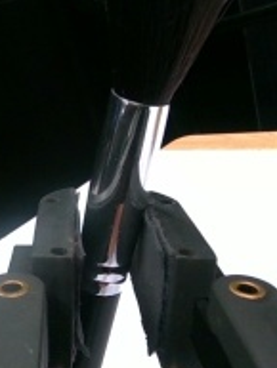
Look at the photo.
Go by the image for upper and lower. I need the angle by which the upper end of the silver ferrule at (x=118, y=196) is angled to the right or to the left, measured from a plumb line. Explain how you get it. Ends: upper (x=136, y=96); lower (x=100, y=295)
Axis, lower to upper (right, down, forward): (0.18, -0.92, -0.34)
Up: (-0.30, -0.88, -0.37)
Result: right by 28°
